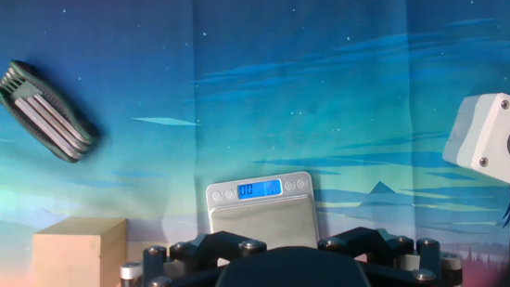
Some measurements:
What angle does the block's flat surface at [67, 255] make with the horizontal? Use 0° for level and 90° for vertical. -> 1°
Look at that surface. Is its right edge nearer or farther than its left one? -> Nearer
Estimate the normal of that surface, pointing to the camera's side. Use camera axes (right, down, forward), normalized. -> x=-0.08, y=0.04, z=-1.00
